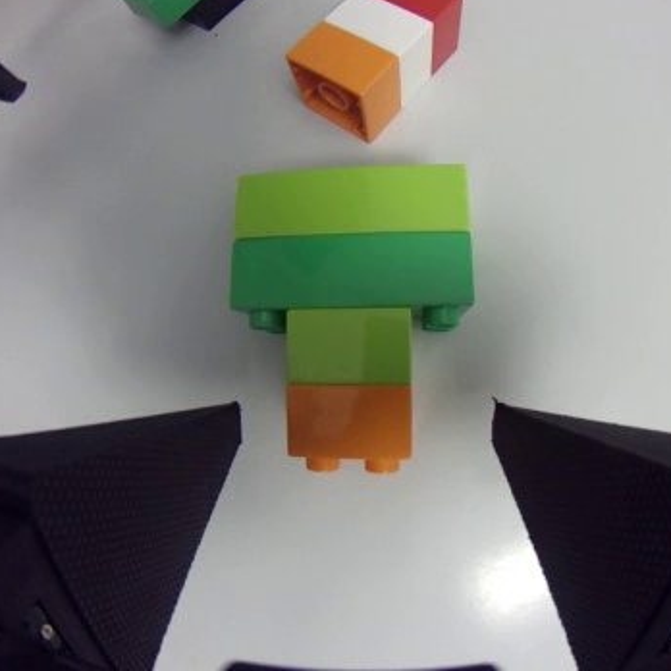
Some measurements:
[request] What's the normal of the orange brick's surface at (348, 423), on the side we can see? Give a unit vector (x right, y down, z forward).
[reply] x=-0.15, y=-0.02, z=-0.99
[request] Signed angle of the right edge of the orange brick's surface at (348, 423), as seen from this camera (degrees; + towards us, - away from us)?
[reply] 7
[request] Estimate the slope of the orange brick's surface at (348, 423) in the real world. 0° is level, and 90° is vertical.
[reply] 2 degrees
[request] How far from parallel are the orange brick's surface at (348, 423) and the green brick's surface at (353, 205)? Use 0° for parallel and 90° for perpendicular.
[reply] 2 degrees
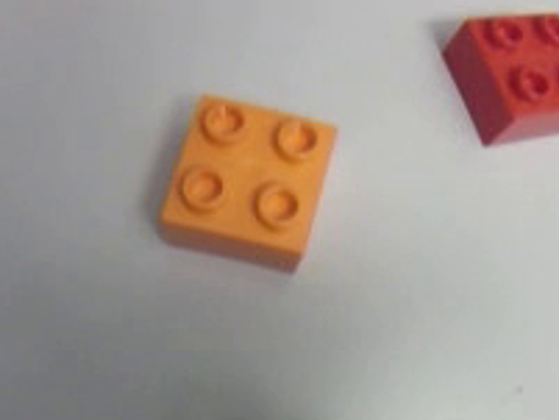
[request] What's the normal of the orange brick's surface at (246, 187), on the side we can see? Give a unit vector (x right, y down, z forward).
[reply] x=0.08, y=-0.32, z=-0.94
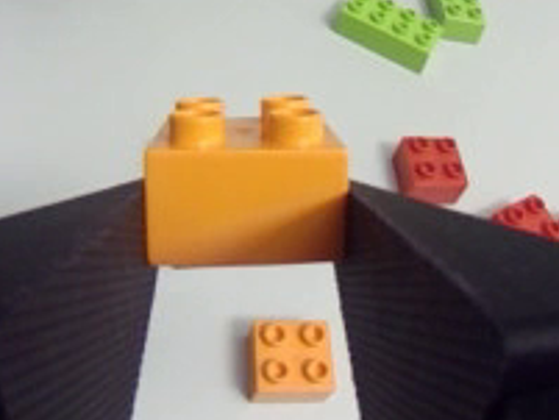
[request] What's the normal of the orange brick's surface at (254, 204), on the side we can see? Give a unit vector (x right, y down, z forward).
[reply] x=0.09, y=0.36, z=-0.93
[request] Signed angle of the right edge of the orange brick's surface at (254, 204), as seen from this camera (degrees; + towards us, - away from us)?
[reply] -3
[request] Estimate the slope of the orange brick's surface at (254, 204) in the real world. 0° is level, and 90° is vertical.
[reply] 54 degrees
